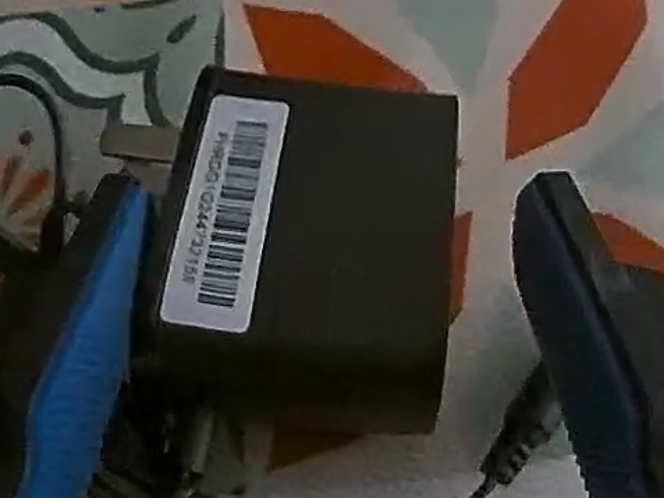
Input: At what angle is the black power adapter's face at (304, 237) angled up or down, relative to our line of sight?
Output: 25 deg up.
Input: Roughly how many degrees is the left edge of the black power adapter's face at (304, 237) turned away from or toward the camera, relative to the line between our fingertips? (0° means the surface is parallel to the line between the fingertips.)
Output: 1 deg toward.
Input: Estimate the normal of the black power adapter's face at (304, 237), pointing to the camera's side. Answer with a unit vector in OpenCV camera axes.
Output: x=0.02, y=-0.41, z=-0.91
